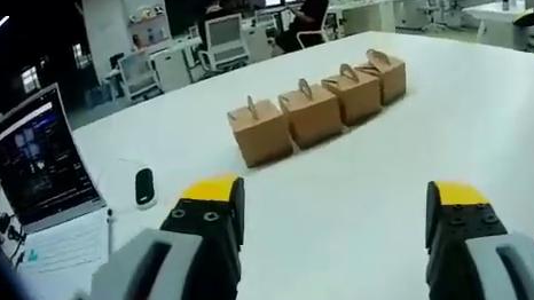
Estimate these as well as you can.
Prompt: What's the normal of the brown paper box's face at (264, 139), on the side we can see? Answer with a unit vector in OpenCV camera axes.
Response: (0.27, 0.47, -0.84)

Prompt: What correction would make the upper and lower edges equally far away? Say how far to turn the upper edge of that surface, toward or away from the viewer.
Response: turn it away from the viewer by 26°

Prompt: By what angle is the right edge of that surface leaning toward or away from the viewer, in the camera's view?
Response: away by 16°

